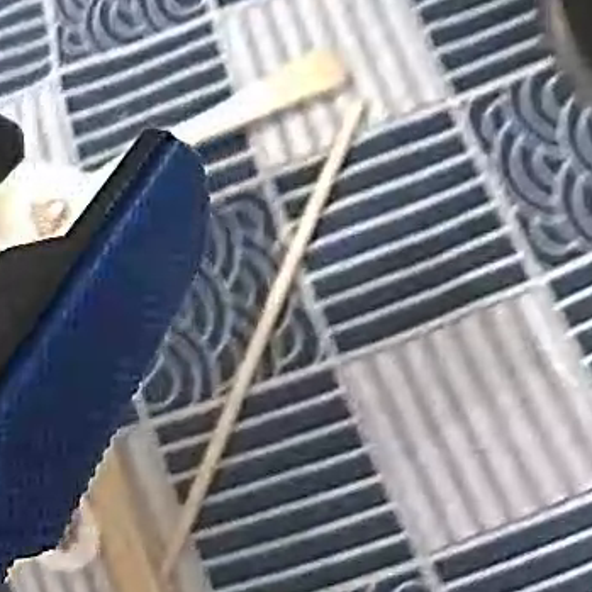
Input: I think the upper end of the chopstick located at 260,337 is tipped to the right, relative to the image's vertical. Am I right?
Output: Yes
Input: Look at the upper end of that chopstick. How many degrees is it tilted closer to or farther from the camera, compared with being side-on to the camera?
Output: Farther by 3°
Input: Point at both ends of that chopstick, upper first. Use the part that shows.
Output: 361,97 and 165,574
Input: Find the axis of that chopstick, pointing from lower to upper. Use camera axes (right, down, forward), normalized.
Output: (0.39, -0.92, 0.10)
